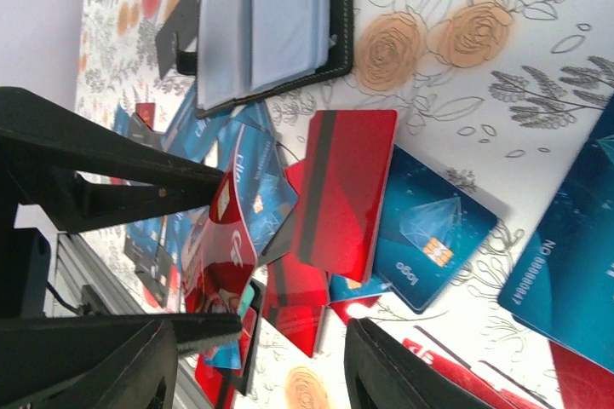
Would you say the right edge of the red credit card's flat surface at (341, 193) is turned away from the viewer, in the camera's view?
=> no
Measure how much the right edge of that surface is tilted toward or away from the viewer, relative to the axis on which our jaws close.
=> toward the viewer by 49°
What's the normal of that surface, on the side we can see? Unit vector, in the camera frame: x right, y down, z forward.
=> [-0.68, -0.05, -0.73]
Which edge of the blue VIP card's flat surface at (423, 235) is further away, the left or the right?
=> the left edge
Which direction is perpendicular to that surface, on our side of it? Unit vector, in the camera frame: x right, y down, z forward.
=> [-0.68, -0.01, -0.73]
